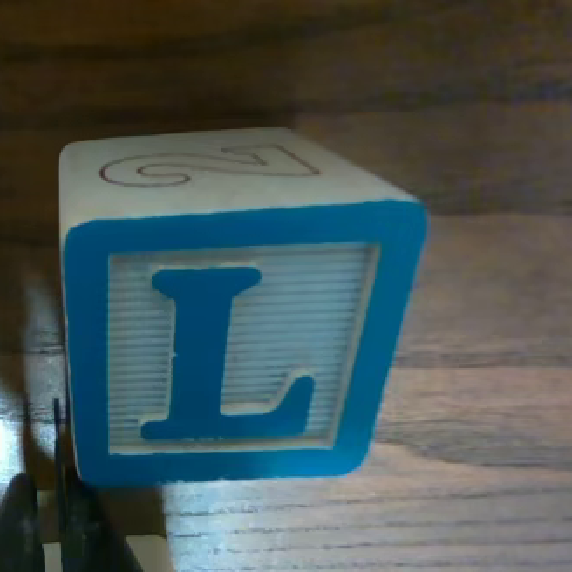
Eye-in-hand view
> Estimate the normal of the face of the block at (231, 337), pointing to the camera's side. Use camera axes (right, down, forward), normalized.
(0.34, 0.44, -0.83)
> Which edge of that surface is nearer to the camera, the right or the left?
left
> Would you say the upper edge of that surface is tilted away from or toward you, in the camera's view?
toward
